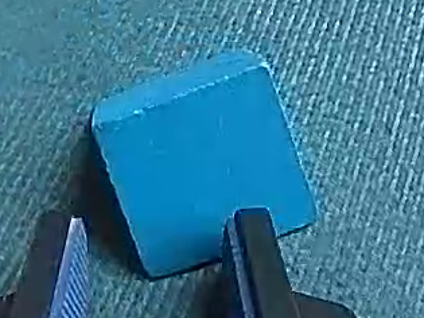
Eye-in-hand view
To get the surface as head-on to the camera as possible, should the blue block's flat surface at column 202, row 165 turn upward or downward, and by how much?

turn it up by 12 deg

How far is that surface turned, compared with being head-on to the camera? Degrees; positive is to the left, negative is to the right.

-1

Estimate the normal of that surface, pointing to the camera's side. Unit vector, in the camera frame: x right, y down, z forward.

[0.02, 0.20, -0.98]

